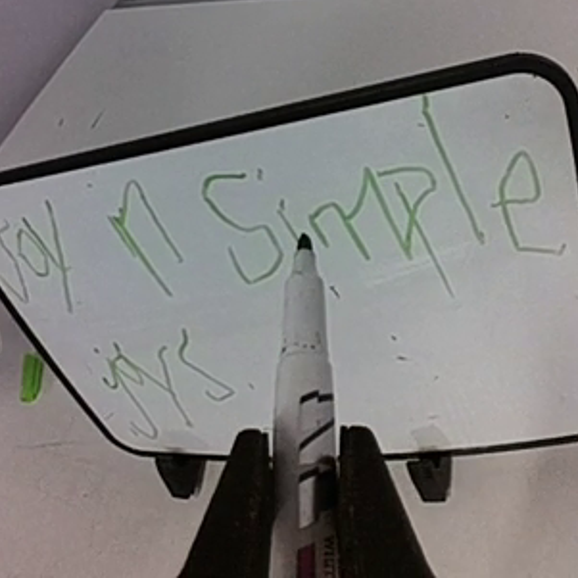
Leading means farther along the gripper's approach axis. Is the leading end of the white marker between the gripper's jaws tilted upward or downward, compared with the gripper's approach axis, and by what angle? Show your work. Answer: Ends: upper (308, 235); lower (304, 577)
Axis, lower to upper (right, down, forward): [0.03, -0.66, 0.75]
Fingers: [0.02, -0.66, 0.75]
Result: 0 degrees
